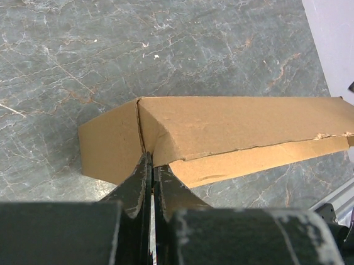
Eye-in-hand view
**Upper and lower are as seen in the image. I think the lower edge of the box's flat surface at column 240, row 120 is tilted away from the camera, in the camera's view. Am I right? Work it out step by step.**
Normal (right, down, forward): x=0.27, y=-0.80, z=-0.53
Result: No.

